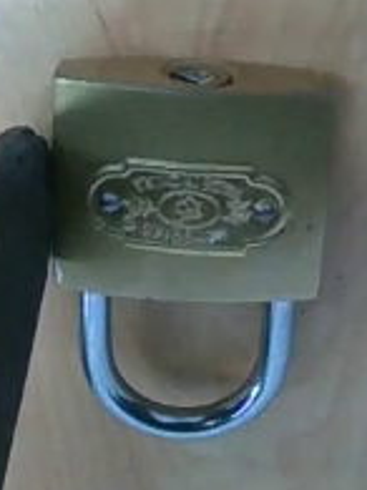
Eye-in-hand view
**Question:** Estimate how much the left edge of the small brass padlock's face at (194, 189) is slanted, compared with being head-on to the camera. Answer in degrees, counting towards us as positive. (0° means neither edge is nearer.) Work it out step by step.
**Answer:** Normal (right, down, forward): x=-0.09, y=0.44, z=-0.89
Result: -5

